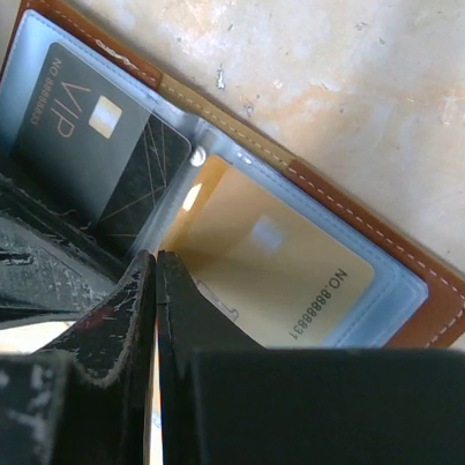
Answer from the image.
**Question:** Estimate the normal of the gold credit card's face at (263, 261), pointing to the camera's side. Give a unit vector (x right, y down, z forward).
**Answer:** [-0.38, 0.27, -0.88]

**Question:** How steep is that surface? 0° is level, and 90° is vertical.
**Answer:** 1°.

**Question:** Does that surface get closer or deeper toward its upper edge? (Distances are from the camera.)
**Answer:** Closer.

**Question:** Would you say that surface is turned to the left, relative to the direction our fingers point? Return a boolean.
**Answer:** True

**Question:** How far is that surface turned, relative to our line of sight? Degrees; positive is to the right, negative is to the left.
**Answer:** -20

